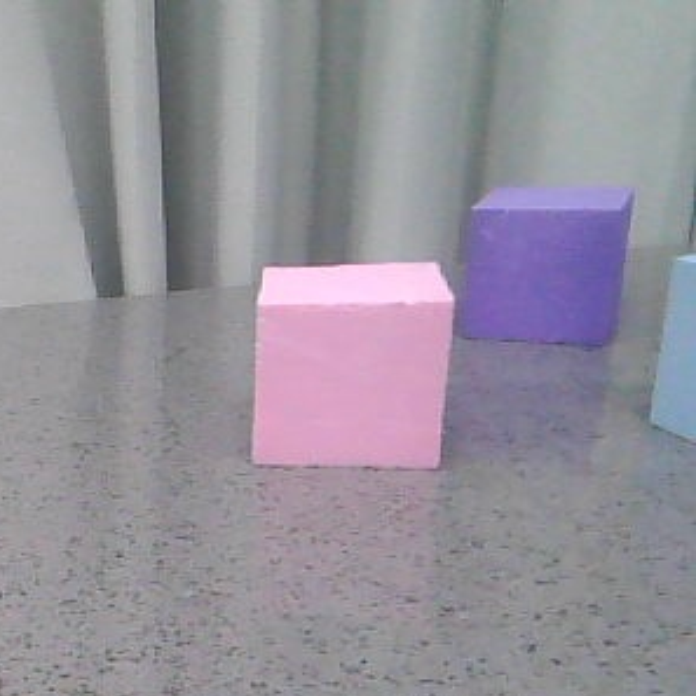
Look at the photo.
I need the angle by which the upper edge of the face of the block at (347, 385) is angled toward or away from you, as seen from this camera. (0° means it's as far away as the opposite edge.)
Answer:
toward me by 18°
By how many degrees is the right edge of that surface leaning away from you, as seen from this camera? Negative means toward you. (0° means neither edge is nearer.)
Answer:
1
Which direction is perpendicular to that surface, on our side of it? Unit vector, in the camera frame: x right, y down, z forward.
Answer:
(0.02, 0.28, -0.96)
